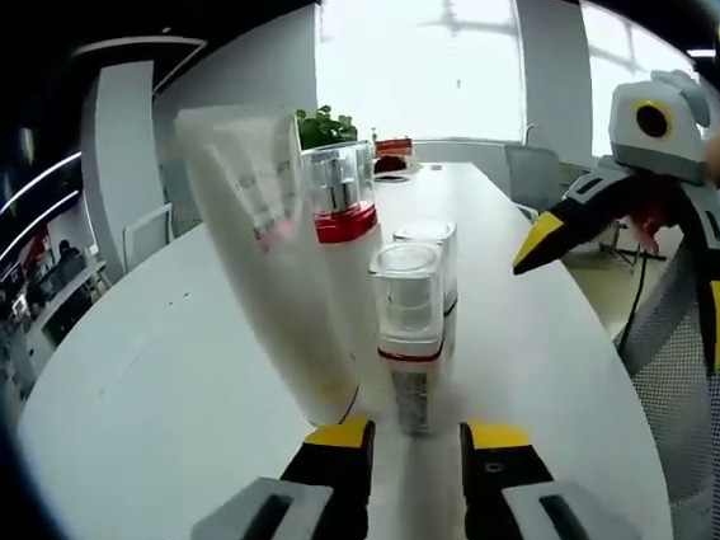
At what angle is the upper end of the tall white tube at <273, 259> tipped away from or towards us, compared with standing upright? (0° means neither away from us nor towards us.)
Away by 4°.
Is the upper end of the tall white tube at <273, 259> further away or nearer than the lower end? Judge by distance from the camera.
Nearer.
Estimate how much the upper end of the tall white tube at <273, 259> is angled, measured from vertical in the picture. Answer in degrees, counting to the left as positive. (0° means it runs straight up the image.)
17
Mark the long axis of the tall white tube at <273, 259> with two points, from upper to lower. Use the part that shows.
<241, 90> and <340, 420>
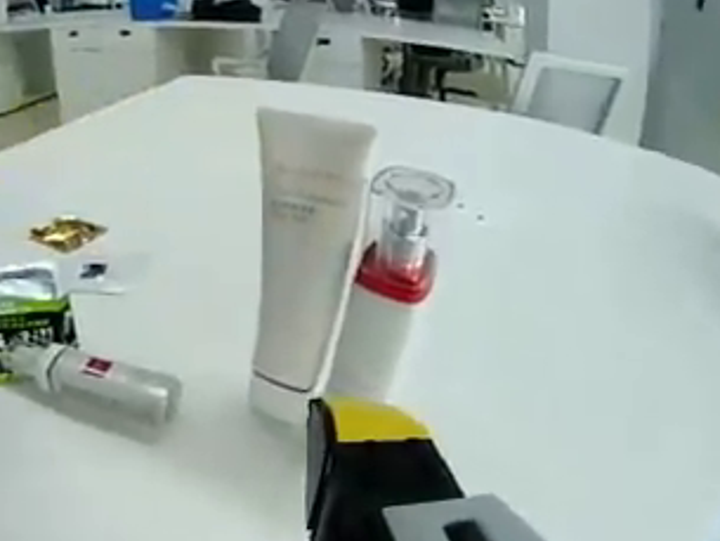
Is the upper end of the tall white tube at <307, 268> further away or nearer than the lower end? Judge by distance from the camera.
Nearer.
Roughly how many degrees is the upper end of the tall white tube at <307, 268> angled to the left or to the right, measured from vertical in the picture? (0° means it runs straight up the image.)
Right by 6°.
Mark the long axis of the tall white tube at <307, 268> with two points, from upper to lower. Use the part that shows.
<315, 110> and <281, 423>
